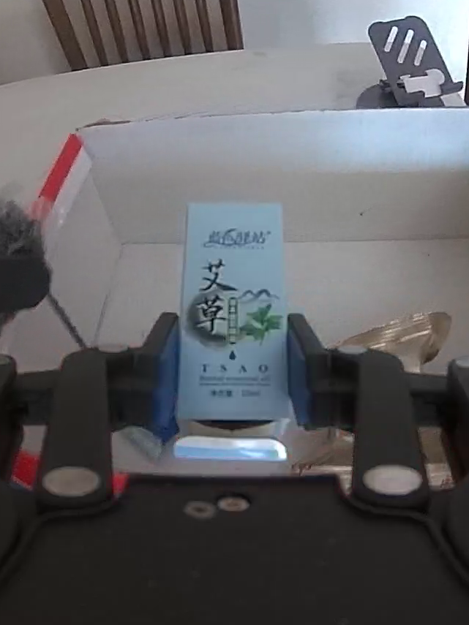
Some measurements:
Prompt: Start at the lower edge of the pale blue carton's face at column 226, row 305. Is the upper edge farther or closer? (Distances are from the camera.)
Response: farther

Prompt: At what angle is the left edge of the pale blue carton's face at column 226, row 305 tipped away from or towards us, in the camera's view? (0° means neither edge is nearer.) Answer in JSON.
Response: {"direction": "away", "degrees": 2}

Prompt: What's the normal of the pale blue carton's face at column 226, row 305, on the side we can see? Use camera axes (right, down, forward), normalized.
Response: [-0.03, -0.40, -0.92]

